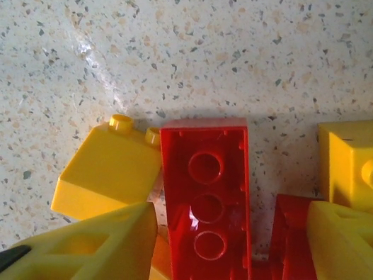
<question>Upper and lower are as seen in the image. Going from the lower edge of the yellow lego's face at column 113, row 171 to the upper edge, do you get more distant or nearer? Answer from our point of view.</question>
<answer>more distant</answer>
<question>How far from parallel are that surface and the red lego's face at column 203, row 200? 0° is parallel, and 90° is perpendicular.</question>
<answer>46°</answer>
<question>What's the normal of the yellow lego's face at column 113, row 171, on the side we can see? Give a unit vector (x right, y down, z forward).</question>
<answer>[0.13, -0.48, -0.87]</answer>
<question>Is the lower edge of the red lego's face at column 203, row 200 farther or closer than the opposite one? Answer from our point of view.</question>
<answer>farther</answer>
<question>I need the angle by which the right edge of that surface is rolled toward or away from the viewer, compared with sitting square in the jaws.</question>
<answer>away by 2°</answer>
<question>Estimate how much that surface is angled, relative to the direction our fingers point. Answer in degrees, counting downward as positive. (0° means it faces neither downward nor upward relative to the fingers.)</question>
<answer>-17</answer>
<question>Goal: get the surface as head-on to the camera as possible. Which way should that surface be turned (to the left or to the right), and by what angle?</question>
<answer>turn it right by 3°</answer>
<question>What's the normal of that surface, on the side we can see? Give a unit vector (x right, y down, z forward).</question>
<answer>[-0.11, 0.26, -0.96]</answer>
